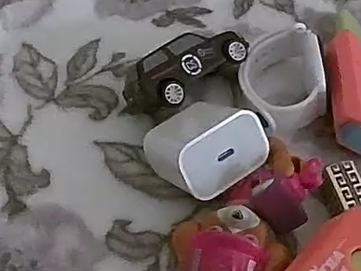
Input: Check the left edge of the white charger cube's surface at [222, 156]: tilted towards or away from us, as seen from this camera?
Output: Towards.
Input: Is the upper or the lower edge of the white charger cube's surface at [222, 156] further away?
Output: Lower.
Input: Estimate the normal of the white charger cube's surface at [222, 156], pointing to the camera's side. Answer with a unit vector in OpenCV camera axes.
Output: (0.41, 0.15, -0.90)
